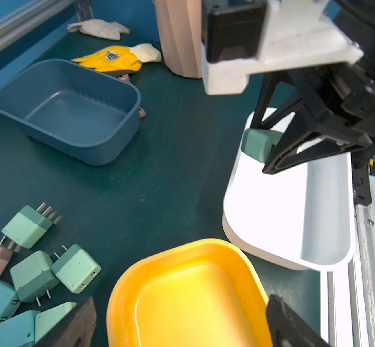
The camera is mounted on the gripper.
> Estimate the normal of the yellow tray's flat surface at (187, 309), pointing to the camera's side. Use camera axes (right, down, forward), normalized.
x=0.08, y=-0.52, z=-0.85
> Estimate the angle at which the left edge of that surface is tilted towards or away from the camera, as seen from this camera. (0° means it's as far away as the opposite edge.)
Towards by 5 deg.
